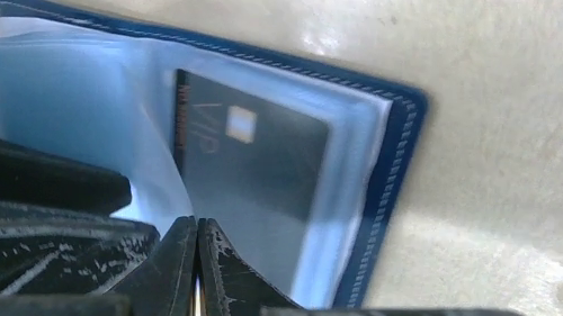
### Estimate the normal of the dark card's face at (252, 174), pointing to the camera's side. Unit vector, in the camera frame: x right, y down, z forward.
[-0.33, 0.43, -0.84]

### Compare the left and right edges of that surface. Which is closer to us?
right

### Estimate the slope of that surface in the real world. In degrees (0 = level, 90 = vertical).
4°

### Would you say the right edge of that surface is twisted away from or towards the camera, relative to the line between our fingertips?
towards

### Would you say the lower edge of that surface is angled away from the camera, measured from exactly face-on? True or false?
true

